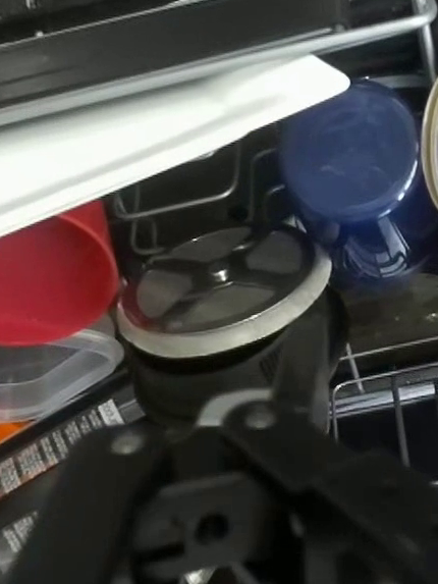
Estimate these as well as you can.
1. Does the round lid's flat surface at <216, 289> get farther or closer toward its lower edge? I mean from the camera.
closer
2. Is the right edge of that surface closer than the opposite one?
yes
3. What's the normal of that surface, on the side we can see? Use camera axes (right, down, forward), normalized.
(-0.29, -0.75, -0.60)
